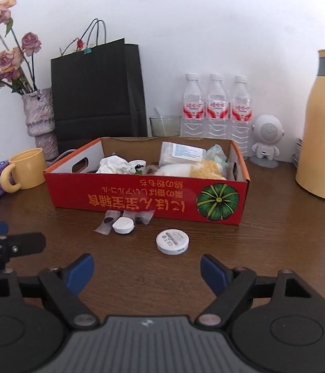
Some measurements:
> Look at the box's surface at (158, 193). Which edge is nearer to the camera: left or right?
the right edge
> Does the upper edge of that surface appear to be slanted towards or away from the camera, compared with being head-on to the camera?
towards the camera
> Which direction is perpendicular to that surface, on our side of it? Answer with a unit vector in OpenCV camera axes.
x=-0.20, y=0.48, z=-0.85
